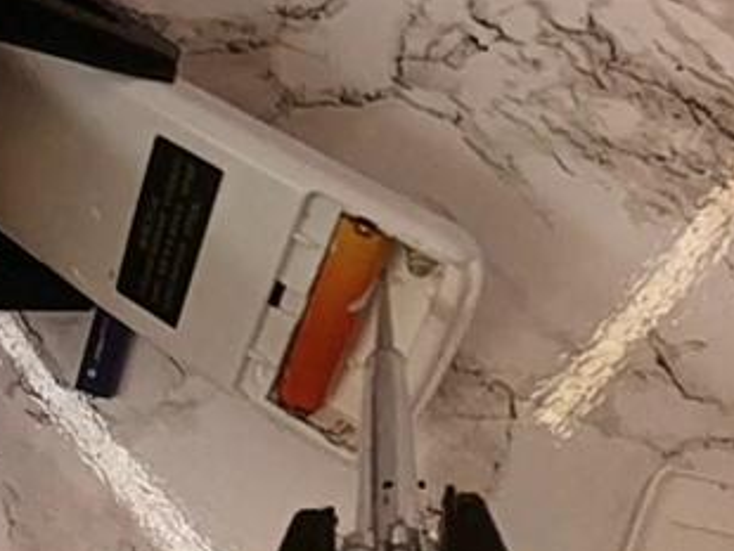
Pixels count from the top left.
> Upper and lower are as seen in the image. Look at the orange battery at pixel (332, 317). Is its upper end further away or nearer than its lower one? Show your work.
Ends: upper (367, 222); lower (297, 412)
Axis, lower to upper (right, down, forward): x=0.31, y=-0.84, z=-0.44
Result: nearer
